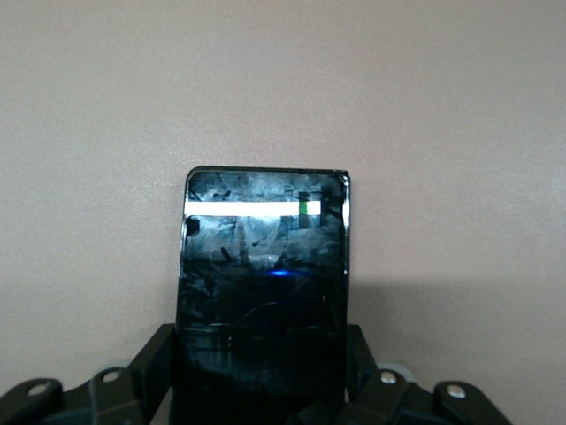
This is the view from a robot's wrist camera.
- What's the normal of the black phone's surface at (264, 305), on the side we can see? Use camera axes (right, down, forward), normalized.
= [0.00, -0.11, -0.99]
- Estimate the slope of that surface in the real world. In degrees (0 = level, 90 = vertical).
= 1°
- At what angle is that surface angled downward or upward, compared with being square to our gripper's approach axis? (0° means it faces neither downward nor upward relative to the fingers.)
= upward by 13°
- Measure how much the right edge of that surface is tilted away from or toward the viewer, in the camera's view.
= toward the viewer by 3°
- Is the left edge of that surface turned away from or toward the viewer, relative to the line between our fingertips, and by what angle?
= 0°
